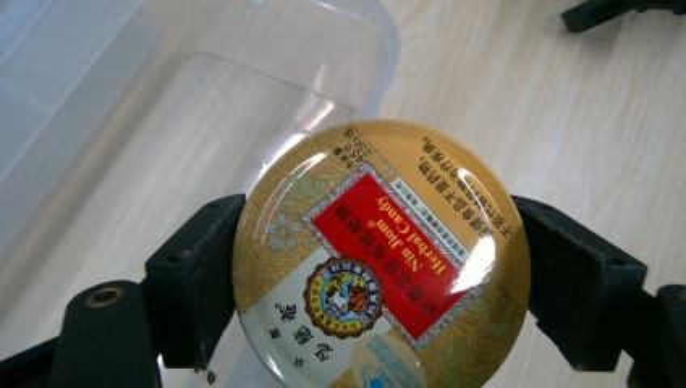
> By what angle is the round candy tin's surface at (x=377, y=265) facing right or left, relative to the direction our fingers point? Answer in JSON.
{"direction": "none", "degrees": 0}
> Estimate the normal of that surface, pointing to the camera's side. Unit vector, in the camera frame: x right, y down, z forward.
[0.00, -0.12, -0.99]
